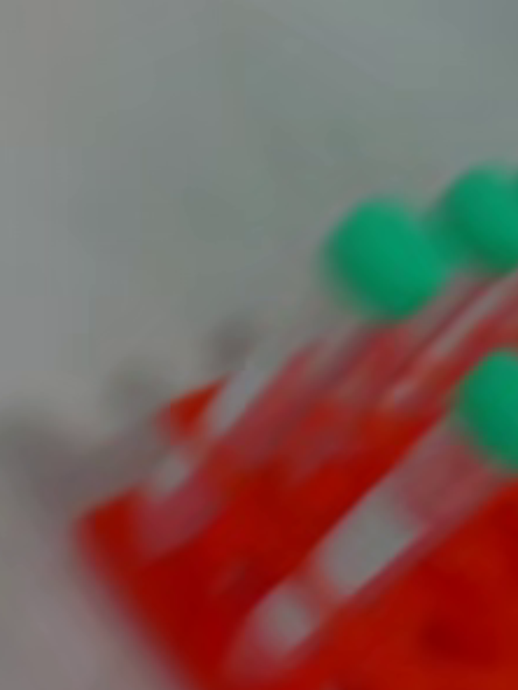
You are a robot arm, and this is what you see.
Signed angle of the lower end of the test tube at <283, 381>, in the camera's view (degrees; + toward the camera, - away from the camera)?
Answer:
-45
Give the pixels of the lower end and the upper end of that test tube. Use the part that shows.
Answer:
<140, 539> and <425, 224>
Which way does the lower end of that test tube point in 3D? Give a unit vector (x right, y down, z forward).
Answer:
(-0.47, 0.55, 0.69)
